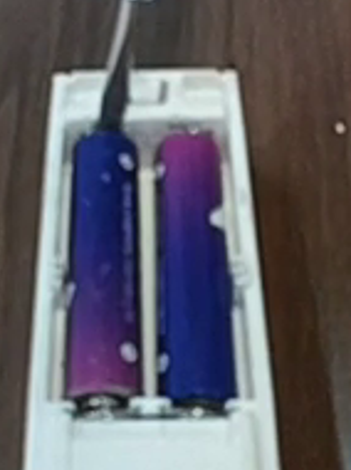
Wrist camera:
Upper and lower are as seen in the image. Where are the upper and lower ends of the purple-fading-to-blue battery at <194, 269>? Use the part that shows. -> <188, 133> and <199, 405>
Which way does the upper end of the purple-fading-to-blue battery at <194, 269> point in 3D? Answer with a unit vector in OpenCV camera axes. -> [-0.02, -0.80, 0.60]
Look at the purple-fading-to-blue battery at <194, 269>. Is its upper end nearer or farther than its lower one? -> Farther
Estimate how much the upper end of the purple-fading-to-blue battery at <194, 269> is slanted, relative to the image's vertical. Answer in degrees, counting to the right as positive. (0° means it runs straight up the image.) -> -2
